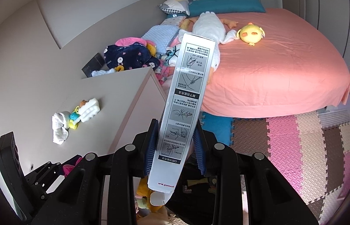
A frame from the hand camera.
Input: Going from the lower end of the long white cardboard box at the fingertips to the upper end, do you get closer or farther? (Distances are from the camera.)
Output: Closer.
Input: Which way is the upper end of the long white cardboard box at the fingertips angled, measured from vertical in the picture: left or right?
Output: Right.
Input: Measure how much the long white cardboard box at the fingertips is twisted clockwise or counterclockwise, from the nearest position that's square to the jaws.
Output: 14° clockwise.
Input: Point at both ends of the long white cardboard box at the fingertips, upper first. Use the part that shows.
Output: [200, 35] and [154, 205]
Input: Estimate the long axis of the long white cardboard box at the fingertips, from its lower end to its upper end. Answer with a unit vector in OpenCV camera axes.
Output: (0.24, -0.94, -0.23)
